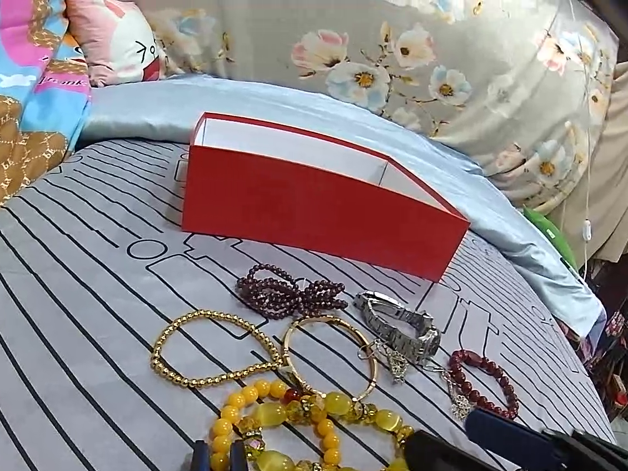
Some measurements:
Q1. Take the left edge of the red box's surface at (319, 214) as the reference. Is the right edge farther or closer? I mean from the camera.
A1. Farther.

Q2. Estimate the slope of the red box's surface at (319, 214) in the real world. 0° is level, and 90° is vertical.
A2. 89 deg.

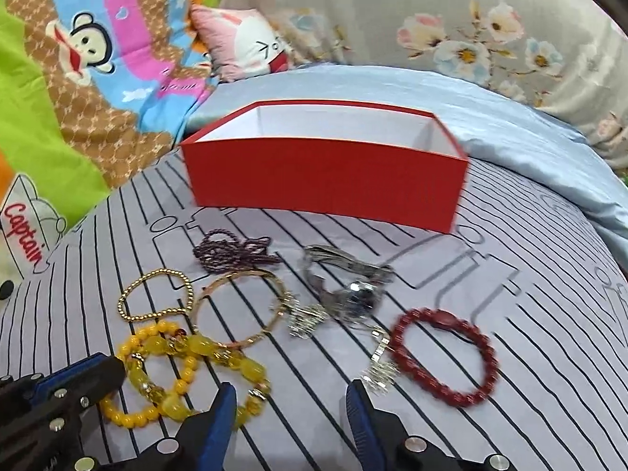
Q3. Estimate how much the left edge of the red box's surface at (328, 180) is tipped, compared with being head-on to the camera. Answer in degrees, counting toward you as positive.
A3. -11

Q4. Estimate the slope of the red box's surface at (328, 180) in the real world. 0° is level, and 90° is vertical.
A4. 90 deg.

